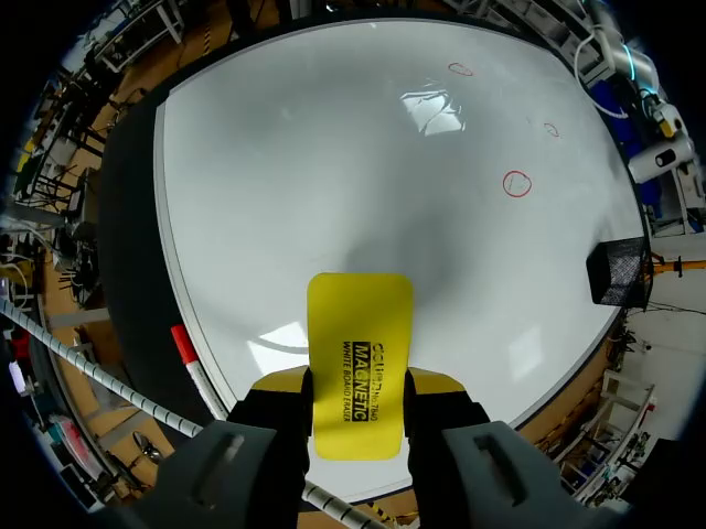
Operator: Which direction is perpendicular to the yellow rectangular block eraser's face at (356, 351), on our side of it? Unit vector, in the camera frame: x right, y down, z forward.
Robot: x=0.00, y=-0.11, z=-0.99
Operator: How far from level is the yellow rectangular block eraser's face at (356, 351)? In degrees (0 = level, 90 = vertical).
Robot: 4 deg.
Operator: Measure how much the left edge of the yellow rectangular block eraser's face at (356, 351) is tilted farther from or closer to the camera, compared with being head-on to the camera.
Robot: 1 deg closer.
